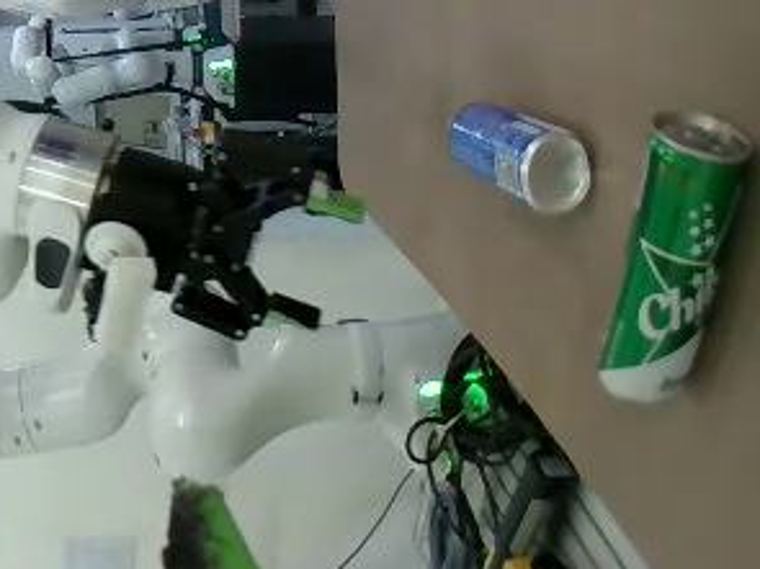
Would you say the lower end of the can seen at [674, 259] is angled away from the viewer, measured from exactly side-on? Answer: Yes.
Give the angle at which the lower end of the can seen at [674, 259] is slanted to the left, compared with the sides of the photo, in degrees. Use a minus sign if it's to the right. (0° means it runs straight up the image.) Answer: 13
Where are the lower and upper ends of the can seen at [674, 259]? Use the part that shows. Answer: [636, 403] and [701, 113]
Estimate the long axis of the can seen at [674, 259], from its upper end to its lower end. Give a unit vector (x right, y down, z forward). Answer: x=-0.12, y=0.90, z=0.43
